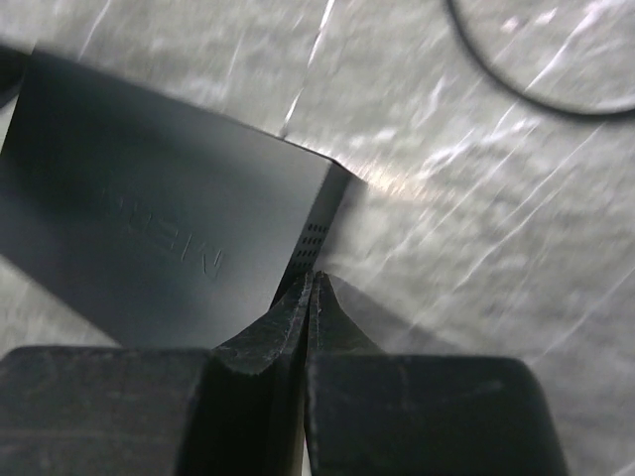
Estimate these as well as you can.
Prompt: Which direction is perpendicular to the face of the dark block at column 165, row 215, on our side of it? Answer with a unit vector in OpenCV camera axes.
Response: x=-0.35, y=0.00, z=-0.94

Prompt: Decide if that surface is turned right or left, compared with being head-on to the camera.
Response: left

